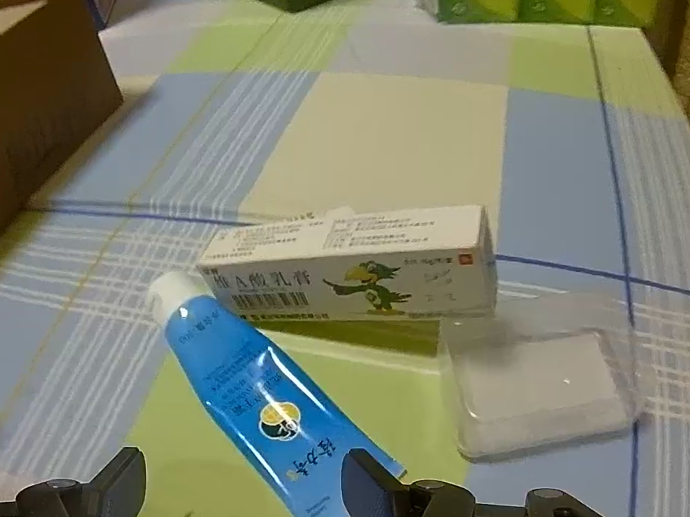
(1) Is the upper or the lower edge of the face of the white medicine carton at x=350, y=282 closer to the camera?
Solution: Upper.
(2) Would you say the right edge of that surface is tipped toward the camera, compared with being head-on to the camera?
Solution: Yes.
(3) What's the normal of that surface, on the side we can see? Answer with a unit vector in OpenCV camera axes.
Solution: [-0.26, 0.67, -0.70]
